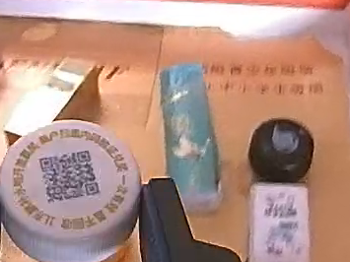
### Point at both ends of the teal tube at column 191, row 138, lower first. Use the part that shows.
column 203, row 213 and column 177, row 64

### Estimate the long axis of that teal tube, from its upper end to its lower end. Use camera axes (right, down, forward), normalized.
x=0.12, y=0.75, z=-0.66

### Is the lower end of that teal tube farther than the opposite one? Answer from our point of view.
No

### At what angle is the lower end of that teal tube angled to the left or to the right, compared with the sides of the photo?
10 degrees to the right

